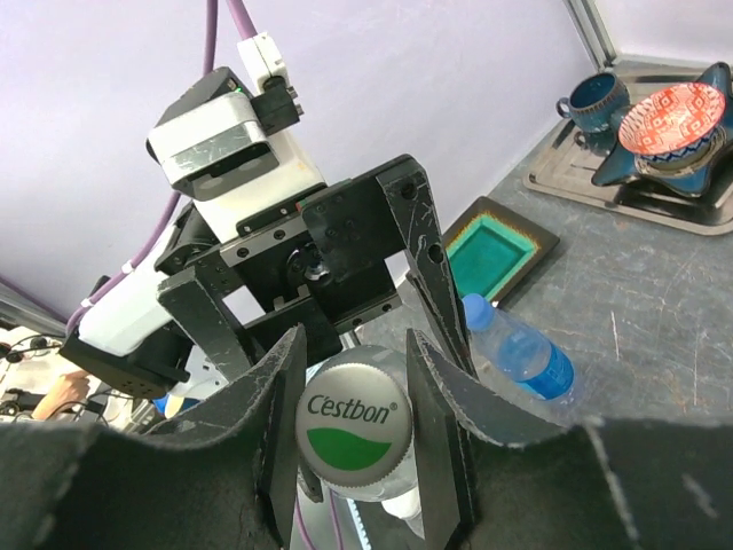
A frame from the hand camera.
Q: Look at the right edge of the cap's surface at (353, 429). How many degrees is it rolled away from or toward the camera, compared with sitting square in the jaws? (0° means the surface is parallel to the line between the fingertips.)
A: Toward by 1°.
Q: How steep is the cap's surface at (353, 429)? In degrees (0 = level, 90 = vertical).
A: 47°.
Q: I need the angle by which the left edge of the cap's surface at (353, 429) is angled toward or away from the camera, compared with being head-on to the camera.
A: Away by 3°.
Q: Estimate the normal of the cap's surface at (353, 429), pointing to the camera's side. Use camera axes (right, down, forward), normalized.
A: [-0.02, -0.23, -0.97]
